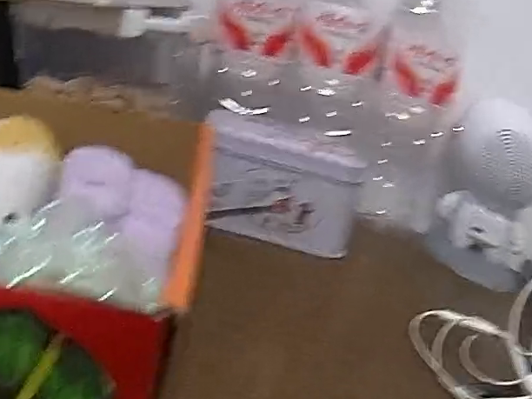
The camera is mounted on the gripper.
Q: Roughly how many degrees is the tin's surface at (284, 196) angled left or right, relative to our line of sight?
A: 5° right
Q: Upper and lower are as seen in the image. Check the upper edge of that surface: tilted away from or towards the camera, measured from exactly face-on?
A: towards
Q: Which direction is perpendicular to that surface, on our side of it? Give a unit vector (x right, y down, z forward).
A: (0.05, 0.24, -0.97)
